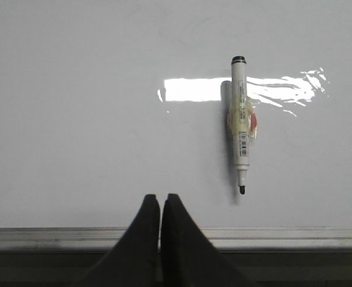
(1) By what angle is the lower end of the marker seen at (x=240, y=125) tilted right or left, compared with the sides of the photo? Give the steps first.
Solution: Ends: lower (x=242, y=194); upper (x=238, y=56)
Result: 2 degrees right
